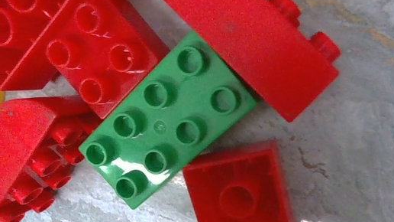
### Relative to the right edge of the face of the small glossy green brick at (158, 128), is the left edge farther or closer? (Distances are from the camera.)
Farther.

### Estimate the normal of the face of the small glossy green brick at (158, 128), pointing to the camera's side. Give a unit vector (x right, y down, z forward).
x=-0.30, y=0.10, z=-0.95

